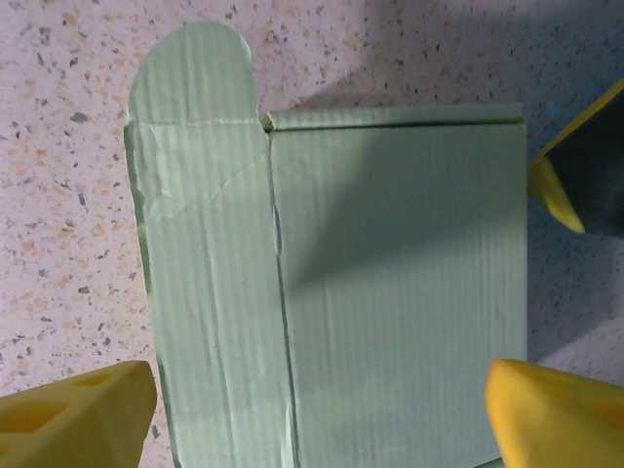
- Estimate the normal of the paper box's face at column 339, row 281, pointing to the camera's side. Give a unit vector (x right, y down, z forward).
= (0.31, 0.10, -0.94)
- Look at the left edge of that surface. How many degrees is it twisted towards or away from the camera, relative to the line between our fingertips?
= 19 deg towards.
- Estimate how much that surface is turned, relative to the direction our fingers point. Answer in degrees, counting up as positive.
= 19
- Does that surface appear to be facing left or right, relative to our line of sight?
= Right.
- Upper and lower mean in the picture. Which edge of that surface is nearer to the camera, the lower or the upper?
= Upper.
